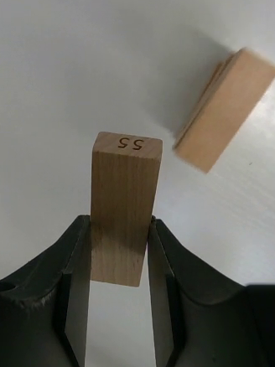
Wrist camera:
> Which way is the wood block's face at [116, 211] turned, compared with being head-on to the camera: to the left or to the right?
Left.
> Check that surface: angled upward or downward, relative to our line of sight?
Down.
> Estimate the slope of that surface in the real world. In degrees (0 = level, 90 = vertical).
14 deg.
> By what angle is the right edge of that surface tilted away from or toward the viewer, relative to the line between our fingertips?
8 deg toward.
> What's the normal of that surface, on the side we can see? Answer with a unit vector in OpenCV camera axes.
x=-0.09, y=0.54, z=-0.83
